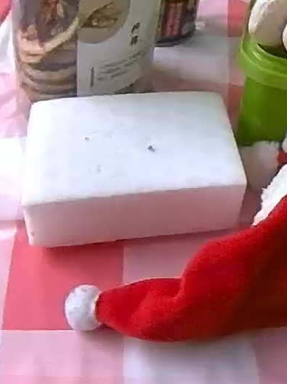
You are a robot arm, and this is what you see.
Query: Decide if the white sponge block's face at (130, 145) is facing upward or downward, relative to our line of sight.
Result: Upward
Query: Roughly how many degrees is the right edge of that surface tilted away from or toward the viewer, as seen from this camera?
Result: 0 degrees
